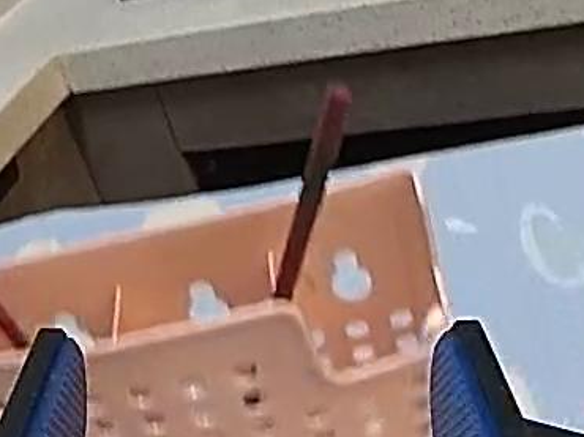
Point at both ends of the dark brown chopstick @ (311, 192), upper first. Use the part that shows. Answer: (342, 84) and (280, 300)
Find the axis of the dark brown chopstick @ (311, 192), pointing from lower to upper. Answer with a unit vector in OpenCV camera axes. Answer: (0.23, -0.83, -0.51)
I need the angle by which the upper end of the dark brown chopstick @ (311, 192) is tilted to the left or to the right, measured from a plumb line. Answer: To the right by 28°.
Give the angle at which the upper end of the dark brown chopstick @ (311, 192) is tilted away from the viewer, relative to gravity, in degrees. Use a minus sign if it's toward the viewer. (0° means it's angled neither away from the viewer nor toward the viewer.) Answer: -2
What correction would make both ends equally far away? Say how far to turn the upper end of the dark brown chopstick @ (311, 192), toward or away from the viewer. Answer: Turn it away from the viewer by 30°.
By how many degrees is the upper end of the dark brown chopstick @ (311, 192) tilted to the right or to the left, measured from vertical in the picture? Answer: To the right by 16°.
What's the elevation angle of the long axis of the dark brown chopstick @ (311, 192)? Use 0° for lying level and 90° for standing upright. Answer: 62°.
